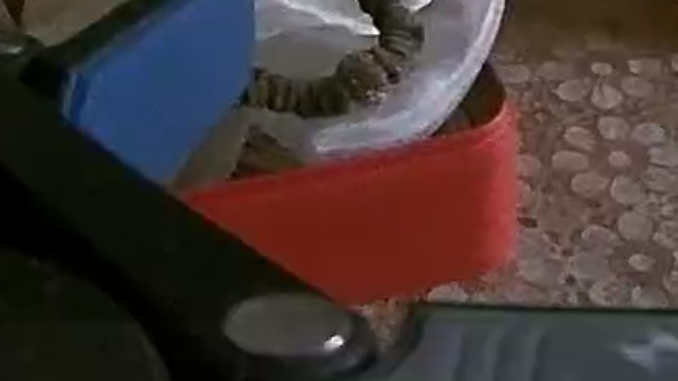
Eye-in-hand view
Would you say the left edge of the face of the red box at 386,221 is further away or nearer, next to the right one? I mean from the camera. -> Nearer.
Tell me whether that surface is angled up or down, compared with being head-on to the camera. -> Down.
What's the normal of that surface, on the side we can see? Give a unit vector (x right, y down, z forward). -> [0.29, 0.70, -0.65]
